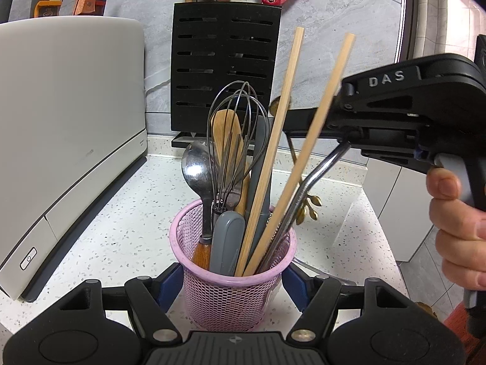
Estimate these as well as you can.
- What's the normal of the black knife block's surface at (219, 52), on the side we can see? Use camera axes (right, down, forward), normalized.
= [-0.12, 0.50, -0.86]
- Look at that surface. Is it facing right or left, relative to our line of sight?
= left
